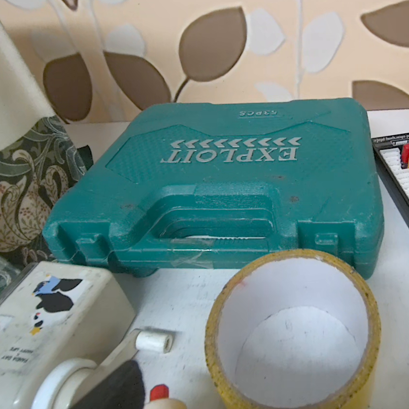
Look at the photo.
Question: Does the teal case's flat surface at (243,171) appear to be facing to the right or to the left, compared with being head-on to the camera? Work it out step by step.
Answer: Normal (right, down, forward): x=-0.22, y=-0.75, z=-0.62
Result: Left

